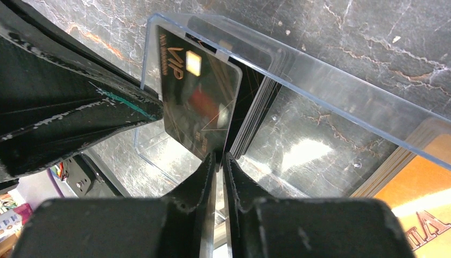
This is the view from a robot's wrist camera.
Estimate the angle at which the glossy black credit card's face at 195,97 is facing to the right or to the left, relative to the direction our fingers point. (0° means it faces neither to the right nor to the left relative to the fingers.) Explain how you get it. Normal (right, down, forward): (-0.49, 0.51, -0.71)
Fingers: (-0.01, -0.77, 0.64)
Result: 31° to the left
